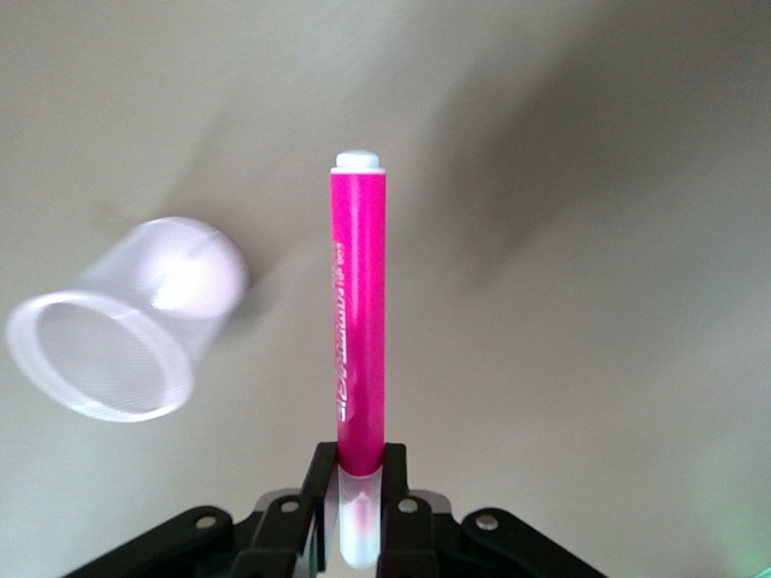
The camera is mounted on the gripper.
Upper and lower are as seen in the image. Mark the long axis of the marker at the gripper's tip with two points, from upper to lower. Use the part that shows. [355, 151] and [361, 568]
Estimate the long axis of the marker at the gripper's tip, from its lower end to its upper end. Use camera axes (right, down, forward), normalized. [0.00, -0.97, -0.25]
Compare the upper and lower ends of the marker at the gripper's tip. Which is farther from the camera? Lower
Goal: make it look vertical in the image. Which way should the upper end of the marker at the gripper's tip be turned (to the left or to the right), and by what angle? Turn it right by 1°
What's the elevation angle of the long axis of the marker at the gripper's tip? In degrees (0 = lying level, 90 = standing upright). 20°
